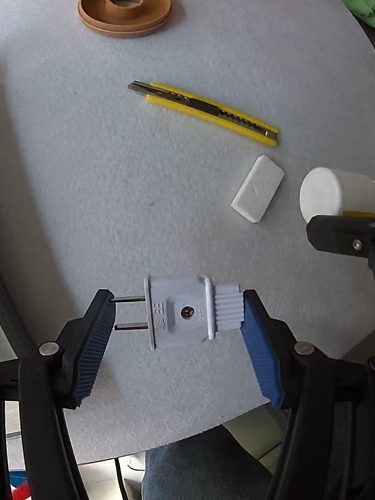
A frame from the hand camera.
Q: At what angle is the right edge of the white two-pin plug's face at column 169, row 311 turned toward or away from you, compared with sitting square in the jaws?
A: 7 deg away from me
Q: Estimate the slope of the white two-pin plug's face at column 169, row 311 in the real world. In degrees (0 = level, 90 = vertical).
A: 6 deg
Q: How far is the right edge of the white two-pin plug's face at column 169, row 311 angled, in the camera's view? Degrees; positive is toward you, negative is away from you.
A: -7
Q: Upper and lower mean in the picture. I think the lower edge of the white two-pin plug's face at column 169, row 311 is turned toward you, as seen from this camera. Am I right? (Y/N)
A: N
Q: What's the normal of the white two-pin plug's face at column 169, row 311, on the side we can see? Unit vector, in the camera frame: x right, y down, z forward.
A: [0.18, 0.07, -0.98]
